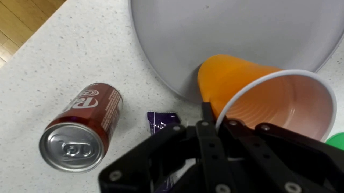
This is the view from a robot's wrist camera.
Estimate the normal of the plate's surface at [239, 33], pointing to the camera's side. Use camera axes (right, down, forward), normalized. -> [0.06, 0.37, -0.93]
